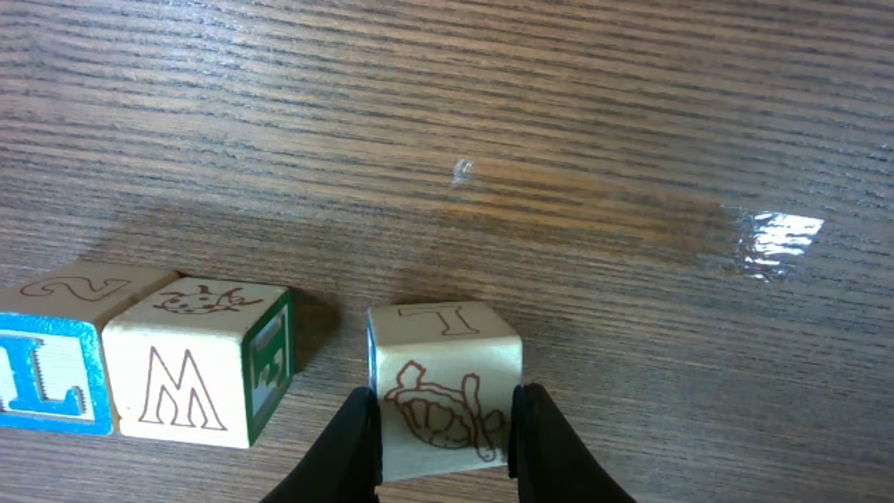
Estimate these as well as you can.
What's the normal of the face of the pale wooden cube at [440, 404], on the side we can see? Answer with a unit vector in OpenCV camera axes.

[0.12, 0.18, -0.98]

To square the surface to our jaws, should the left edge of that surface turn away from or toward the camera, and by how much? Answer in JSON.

{"turn": "away", "degrees": 7}

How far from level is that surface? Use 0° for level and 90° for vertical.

13 deg.

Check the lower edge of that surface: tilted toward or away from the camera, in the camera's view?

Away.

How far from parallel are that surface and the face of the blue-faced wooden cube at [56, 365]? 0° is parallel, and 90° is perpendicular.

12 deg.

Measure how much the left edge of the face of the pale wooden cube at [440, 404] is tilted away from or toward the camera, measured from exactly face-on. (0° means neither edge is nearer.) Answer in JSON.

{"direction": "toward", "degrees": 7}

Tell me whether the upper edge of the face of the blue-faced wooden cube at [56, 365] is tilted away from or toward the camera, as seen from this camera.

Toward.

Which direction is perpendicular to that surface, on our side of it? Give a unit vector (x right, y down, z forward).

[-0.06, 0.30, -0.95]

